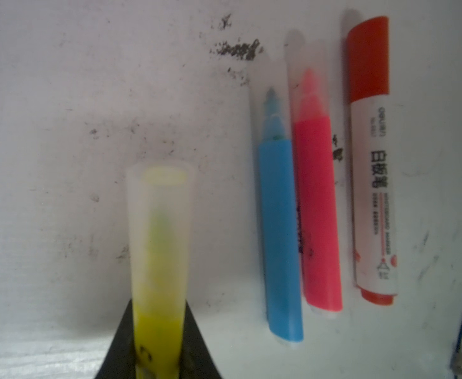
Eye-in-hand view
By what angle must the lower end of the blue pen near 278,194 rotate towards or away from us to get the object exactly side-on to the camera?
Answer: Turn it towards us by 4°
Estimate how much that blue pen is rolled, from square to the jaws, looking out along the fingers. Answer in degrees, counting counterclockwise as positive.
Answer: 3
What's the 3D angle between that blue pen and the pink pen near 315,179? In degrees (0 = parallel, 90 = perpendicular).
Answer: 1°
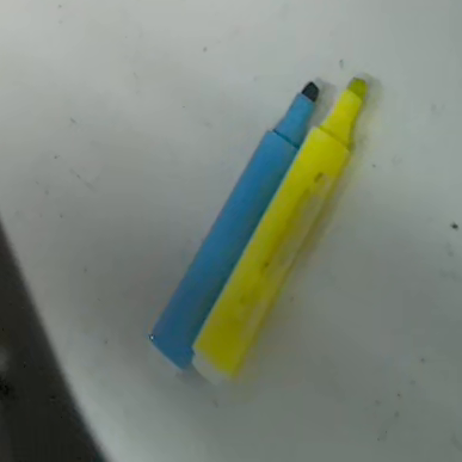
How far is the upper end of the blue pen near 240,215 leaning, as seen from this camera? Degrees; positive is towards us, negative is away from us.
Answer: -2
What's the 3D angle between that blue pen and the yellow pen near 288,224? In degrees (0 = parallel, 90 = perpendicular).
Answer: 1°
